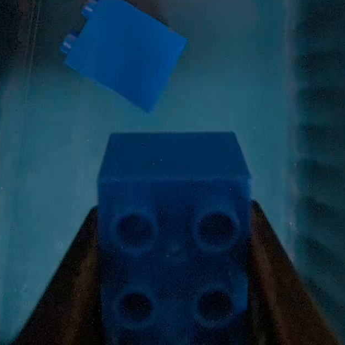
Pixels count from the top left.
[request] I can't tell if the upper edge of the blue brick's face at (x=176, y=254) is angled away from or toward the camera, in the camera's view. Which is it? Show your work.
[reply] Normal (right, down, forward): x=0.05, y=0.36, z=-0.93
Result: Toward.
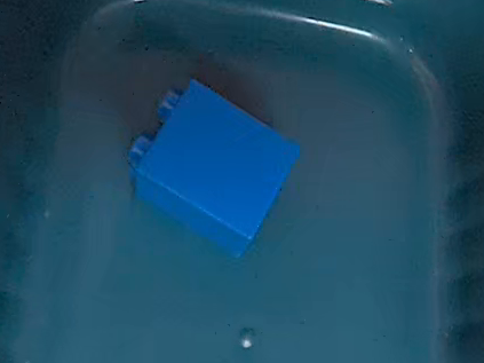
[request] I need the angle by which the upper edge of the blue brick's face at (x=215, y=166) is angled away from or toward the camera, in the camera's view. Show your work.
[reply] Normal (right, down, forward): x=0.10, y=-0.22, z=-0.97
Result: 14° away.
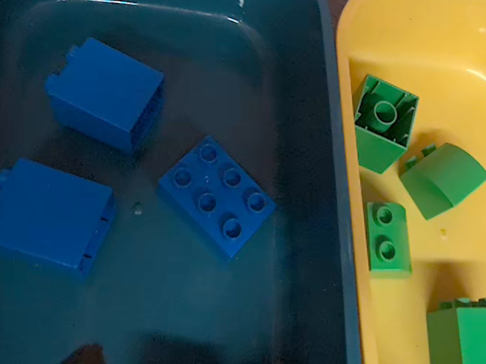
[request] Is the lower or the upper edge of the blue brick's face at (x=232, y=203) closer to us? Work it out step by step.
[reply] Normal (right, down, forward): x=0.17, y=-0.28, z=-0.95
Result: Lower.
